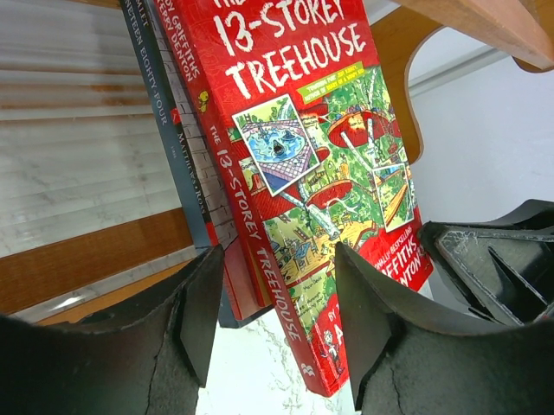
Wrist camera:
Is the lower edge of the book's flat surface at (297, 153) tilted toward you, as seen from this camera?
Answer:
Yes.
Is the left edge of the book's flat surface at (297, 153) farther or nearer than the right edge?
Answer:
Nearer.
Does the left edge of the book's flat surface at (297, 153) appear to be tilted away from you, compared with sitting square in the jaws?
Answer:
No.
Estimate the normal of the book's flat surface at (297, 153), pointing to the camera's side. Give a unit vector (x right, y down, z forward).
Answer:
x=0.59, y=-0.12, z=-0.80
